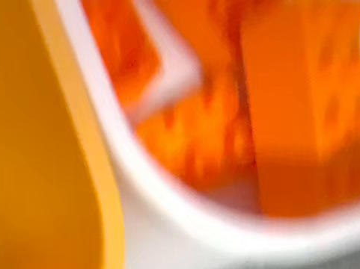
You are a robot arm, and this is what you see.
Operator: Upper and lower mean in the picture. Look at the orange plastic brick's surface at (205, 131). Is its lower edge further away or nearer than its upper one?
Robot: Nearer
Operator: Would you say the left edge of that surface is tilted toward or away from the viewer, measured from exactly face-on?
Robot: Toward
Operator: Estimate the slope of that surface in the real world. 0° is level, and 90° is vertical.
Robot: 2 deg
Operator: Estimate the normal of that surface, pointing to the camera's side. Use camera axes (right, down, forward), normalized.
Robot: [0.49, -0.44, -0.76]
